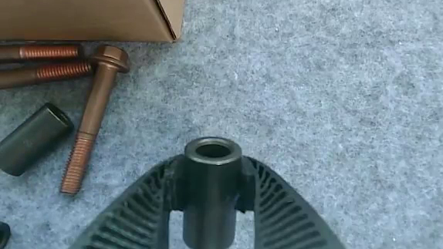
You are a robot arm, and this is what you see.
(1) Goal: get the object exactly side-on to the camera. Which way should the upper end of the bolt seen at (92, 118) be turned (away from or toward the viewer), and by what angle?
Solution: turn it toward the viewer by 4°
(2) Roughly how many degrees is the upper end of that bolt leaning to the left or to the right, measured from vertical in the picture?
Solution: to the right by 17°
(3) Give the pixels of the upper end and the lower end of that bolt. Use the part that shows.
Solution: (114, 46) and (69, 194)
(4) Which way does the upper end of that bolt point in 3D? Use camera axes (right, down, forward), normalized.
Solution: (0.21, -0.97, 0.13)
